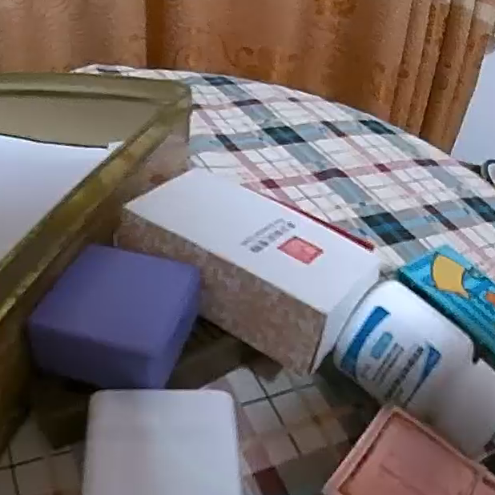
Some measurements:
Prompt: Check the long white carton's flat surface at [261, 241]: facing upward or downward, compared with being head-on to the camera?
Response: Up

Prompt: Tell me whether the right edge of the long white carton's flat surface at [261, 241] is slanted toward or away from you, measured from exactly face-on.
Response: Away

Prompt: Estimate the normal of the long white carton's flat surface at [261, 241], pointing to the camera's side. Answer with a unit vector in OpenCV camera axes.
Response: [0.14, -0.80, -0.58]

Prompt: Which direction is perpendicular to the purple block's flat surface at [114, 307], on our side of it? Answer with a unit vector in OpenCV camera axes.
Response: [0.16, -0.80, -0.58]

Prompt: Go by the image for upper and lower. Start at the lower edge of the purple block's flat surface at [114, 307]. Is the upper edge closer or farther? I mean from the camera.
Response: Farther

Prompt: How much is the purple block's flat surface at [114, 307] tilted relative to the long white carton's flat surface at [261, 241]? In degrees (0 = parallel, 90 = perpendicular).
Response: 1 degree

